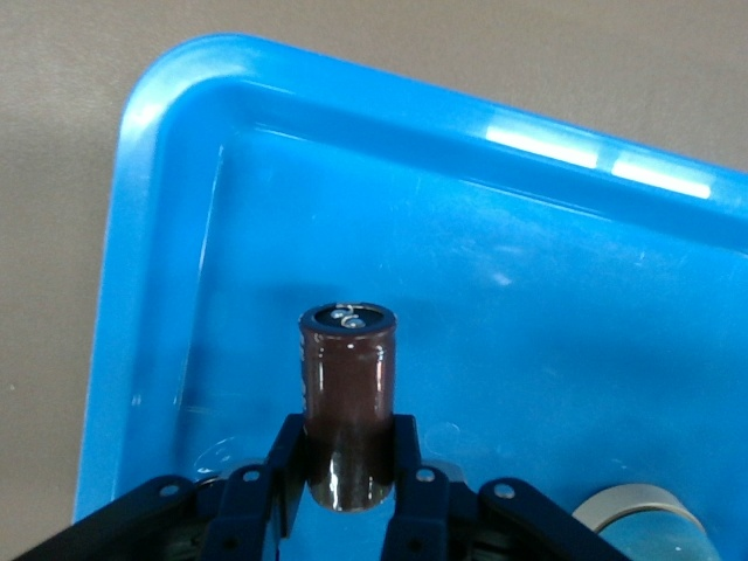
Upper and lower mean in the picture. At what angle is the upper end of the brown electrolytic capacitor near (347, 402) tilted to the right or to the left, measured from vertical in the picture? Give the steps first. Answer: Ends: upper (345, 303); lower (350, 511)
Result: Left by 1 deg
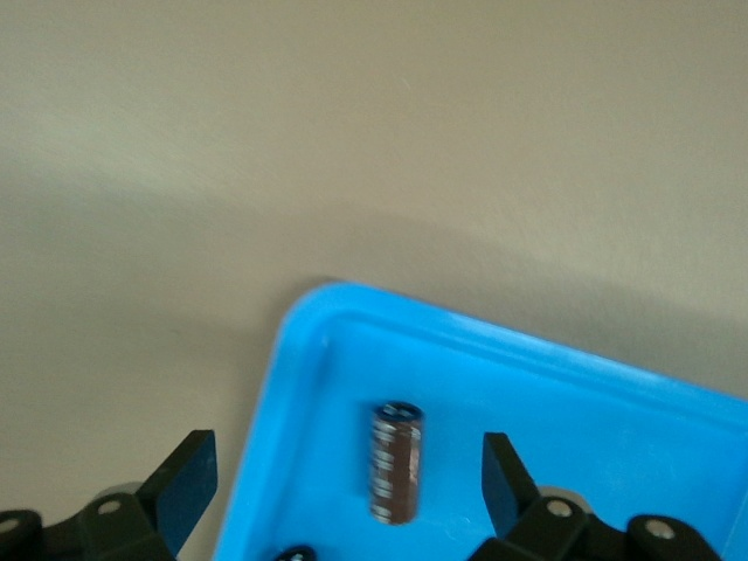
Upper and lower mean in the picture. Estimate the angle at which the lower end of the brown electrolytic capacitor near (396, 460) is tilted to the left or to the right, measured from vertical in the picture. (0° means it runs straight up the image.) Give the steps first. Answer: Ends: lower (394, 524); upper (398, 401)
Result: Left by 2 deg
